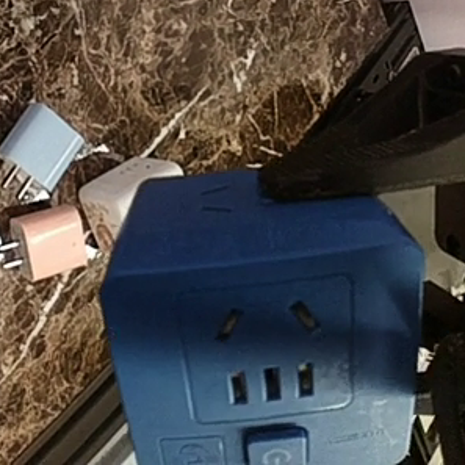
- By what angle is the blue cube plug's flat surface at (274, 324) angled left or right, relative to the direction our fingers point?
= Right by 2 degrees
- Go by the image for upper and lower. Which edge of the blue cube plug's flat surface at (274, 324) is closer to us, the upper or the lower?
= The upper edge
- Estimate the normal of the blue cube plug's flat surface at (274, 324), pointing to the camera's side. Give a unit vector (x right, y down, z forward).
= (0.07, 0.34, -0.94)
